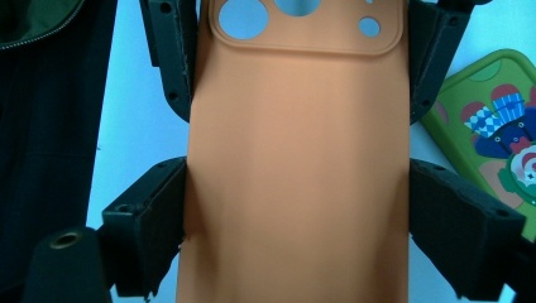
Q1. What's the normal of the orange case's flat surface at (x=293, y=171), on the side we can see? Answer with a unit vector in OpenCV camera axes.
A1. (0.03, -0.13, -0.99)

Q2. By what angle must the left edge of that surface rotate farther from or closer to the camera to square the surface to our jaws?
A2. turn it farther from the camera by 1°

